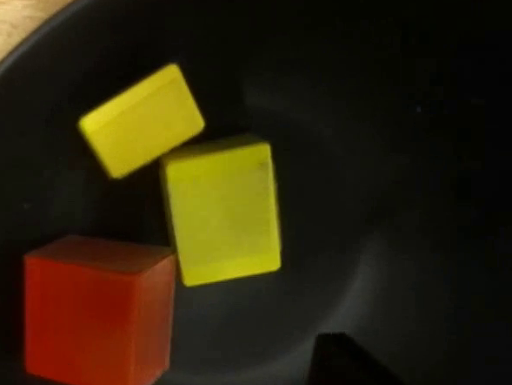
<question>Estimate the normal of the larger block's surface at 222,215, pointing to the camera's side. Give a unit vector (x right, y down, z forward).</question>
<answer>(0.20, 0.28, -0.94)</answer>
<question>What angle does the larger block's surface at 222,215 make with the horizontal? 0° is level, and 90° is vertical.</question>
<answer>2°</answer>
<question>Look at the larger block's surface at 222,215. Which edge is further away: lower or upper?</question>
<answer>the lower edge</answer>
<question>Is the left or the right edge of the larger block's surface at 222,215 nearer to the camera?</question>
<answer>the left edge</answer>
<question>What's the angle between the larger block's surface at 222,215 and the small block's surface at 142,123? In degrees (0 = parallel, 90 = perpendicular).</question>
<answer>19°</answer>
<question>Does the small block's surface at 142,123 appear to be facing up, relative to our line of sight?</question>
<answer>no</answer>
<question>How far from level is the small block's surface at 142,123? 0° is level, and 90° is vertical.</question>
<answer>20°</answer>
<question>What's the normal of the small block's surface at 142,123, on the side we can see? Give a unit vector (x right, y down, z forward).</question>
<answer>(0.38, 0.51, -0.77)</answer>
